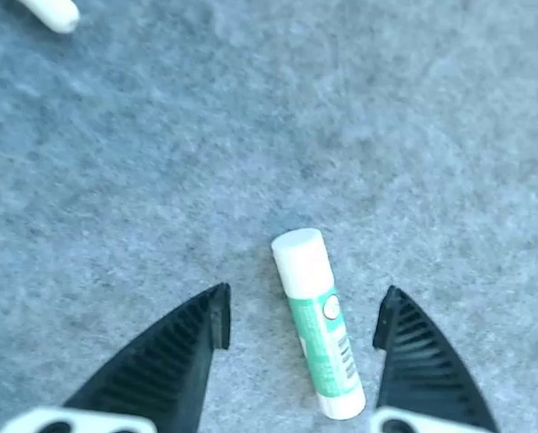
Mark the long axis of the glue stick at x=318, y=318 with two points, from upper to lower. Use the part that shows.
x=292, y=230 and x=347, y=419
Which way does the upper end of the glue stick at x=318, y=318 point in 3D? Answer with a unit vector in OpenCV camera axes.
x=-0.28, y=-0.93, z=-0.24
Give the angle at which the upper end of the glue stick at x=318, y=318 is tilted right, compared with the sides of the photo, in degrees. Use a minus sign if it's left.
-16
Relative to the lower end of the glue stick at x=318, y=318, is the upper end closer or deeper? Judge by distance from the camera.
Closer.
